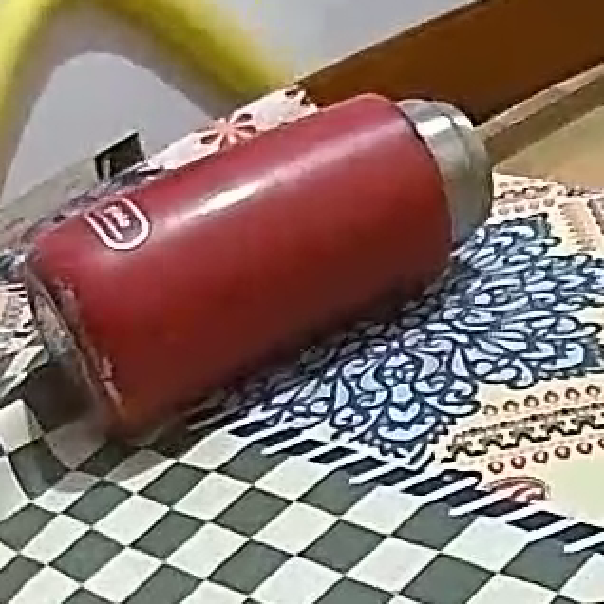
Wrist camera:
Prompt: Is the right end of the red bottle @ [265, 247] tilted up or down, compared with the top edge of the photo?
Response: Up.

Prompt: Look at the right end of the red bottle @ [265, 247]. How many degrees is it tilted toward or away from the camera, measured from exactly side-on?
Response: 21 degrees away from the camera.

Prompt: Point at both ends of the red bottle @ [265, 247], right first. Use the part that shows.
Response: [486, 156] and [51, 353]

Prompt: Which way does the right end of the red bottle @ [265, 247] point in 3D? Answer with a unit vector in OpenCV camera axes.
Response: (0.85, -0.38, 0.35)

